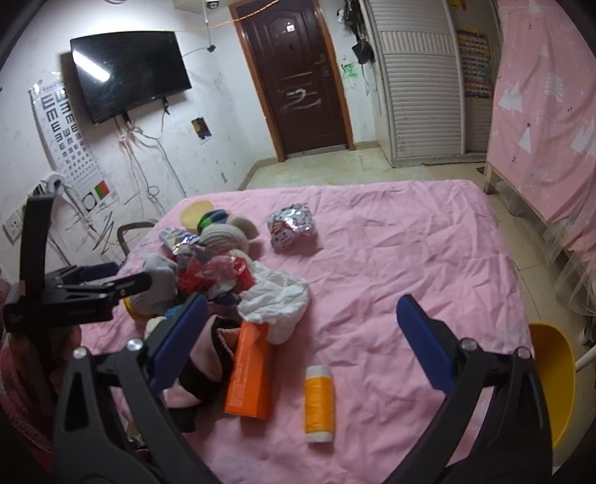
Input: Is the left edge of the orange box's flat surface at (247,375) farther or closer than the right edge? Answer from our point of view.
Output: Farther
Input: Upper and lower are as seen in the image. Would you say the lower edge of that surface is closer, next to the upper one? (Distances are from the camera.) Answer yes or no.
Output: Yes
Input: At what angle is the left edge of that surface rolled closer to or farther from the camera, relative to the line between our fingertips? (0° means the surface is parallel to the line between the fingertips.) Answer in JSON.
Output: {"direction": "farther", "degrees": 6}
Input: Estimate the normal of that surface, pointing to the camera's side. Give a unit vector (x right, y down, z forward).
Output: (-0.12, -0.76, -0.64)
